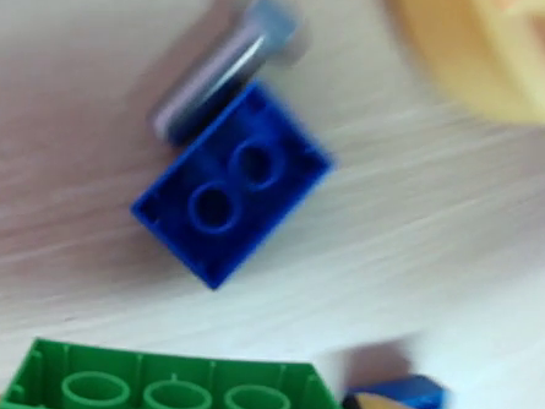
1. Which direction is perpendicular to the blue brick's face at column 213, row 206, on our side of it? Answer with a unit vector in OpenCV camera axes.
x=0.25, y=0.07, z=-0.97
